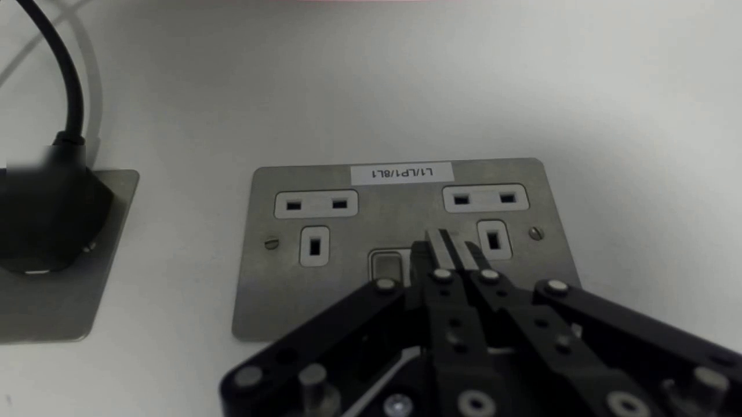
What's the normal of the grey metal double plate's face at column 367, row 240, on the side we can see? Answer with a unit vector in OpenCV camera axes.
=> [-0.01, -0.51, -0.86]
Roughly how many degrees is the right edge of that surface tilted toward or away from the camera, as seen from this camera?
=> 1 degree toward.
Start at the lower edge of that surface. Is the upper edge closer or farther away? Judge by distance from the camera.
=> Farther away.
